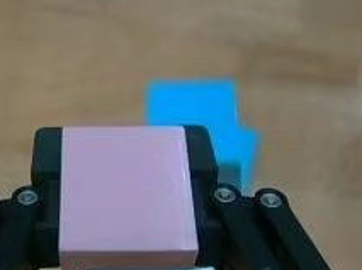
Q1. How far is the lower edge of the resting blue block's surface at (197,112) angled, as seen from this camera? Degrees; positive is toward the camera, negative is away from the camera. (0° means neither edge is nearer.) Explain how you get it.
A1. Normal (right, down, forward): (-0.08, -0.44, -0.89)
Result: 28

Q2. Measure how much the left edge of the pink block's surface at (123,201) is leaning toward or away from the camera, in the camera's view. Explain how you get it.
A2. Normal (right, down, forward): (0.05, -0.68, -0.74)
Result: 0°

